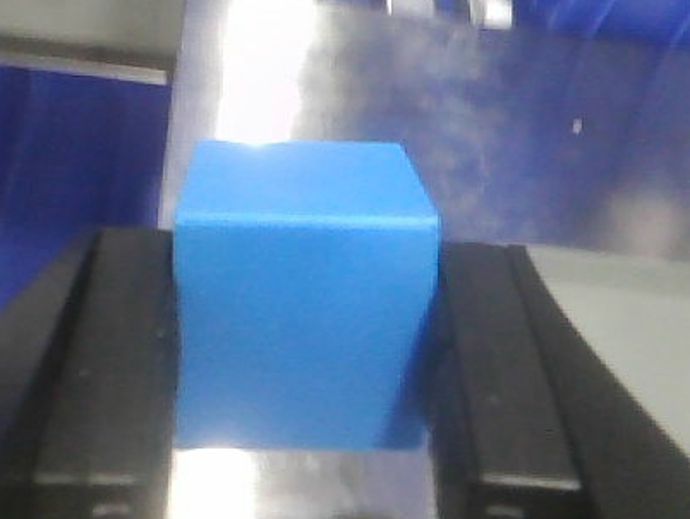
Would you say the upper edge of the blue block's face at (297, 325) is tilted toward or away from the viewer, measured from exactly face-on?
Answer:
Toward
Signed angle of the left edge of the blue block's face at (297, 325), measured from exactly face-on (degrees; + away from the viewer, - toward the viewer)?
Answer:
-2
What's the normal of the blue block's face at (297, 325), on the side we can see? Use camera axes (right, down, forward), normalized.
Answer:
(0.07, 0.64, -0.77)
